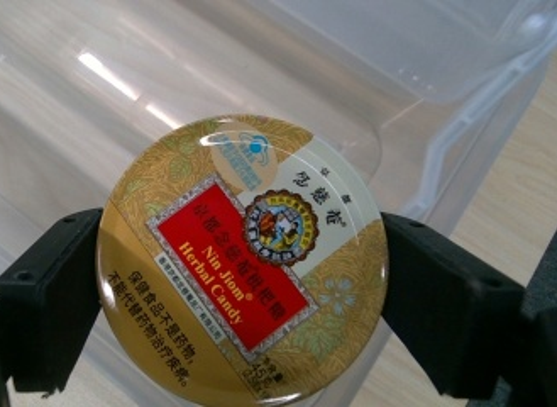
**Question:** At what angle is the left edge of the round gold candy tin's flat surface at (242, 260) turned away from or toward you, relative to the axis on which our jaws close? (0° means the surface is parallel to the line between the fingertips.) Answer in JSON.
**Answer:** {"direction": "away", "degrees": 1}

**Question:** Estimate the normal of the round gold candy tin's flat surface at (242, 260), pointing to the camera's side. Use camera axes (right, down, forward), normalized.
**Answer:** (0.20, -0.11, -0.97)

